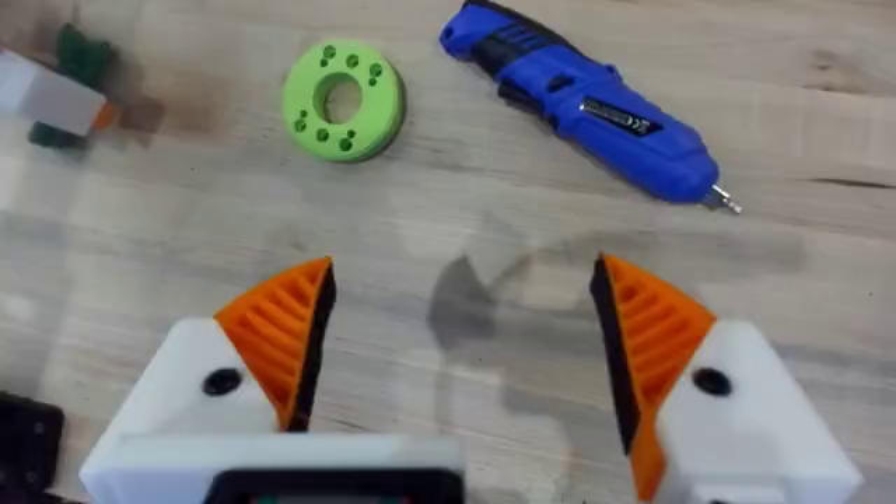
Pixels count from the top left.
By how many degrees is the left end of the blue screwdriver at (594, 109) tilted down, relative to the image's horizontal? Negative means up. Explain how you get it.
Ends: left (456, 7); right (736, 215)
Result: -37
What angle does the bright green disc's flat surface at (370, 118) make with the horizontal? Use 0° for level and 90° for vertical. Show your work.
Normal (right, down, forward): [-0.17, -0.01, -0.98]
Up: [-0.17, -0.01, -0.99]
Result: 0°.
